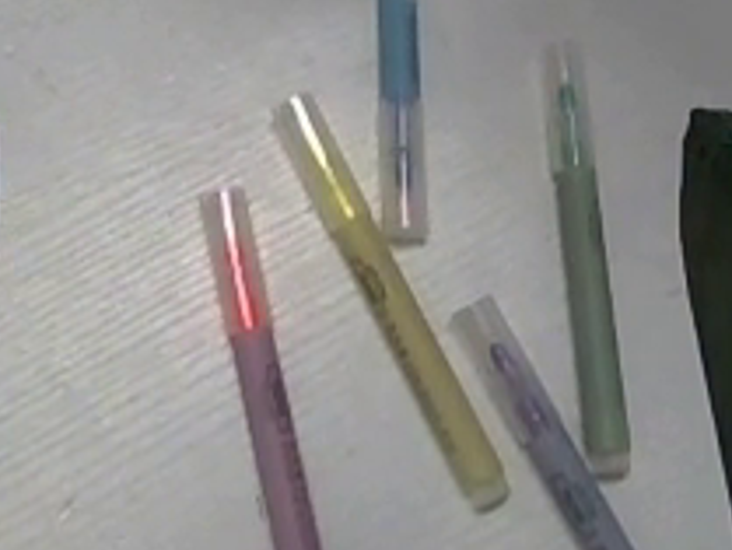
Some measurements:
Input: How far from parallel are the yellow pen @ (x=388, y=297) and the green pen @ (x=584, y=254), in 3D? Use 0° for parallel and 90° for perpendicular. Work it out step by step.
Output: Ends: upper (x=287, y=100); lower (x=496, y=505)
Axis, lower to upper (right, down, forward): (-0.46, -0.87, 0.15)
Other ends: upper (x=558, y=43); lower (x=611, y=478)
Other axis, lower to upper: (-0.06, -0.98, 0.20)
Result: 24°.
